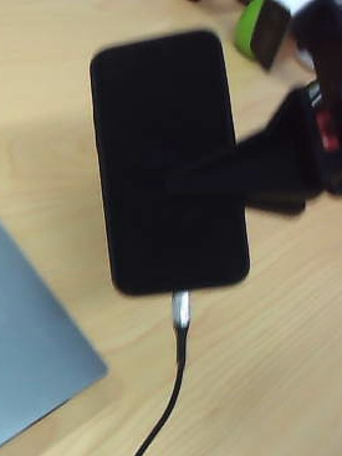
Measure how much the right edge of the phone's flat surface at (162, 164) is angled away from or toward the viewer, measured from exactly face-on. away by 1°
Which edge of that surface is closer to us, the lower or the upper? lower
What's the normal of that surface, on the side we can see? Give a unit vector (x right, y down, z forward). (0.03, -0.17, -0.98)
